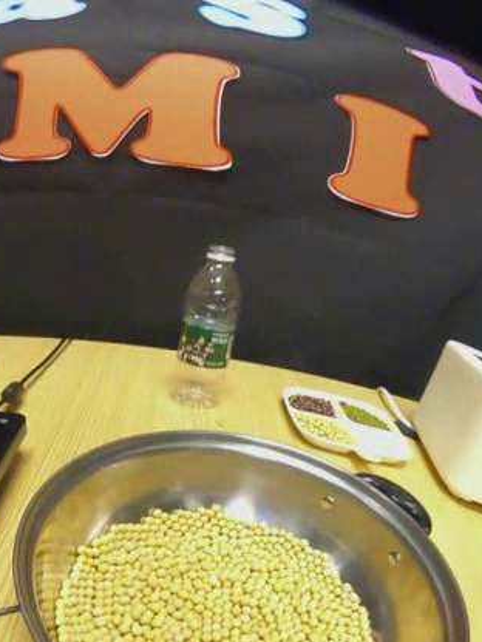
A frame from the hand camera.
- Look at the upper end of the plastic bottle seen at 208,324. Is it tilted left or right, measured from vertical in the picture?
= Right.
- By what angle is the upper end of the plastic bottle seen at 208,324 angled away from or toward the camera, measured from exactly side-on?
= 7 degrees toward.
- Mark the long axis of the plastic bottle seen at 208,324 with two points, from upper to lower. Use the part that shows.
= 223,245 and 191,405
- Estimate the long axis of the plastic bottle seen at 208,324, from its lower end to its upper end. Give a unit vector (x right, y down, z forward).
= [0.21, -0.97, -0.09]
